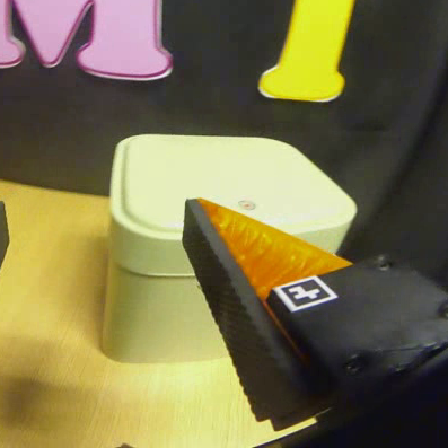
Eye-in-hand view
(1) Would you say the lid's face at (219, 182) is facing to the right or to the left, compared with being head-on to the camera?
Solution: To the right
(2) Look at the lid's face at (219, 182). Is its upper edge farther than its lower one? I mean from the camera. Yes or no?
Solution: Yes
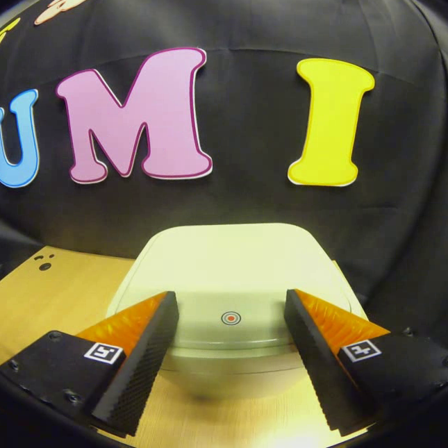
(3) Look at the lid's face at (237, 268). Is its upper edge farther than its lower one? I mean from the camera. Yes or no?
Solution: Yes
